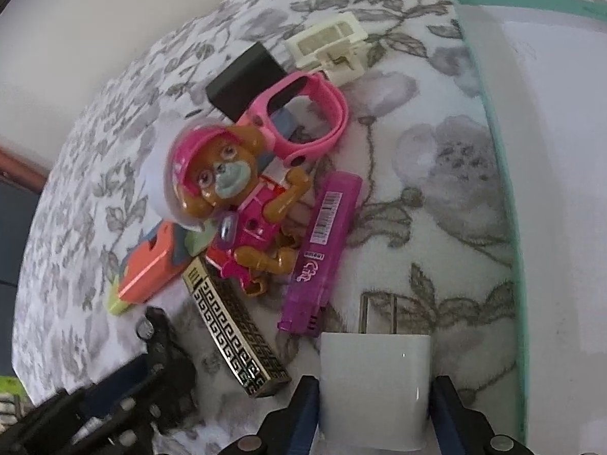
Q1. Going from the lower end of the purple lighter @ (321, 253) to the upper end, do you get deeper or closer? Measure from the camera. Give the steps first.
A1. Ends: upper (346, 171); lower (299, 335)
Axis, lower to upper (right, down, forward): (0.28, -0.93, 0.25)
Result: deeper

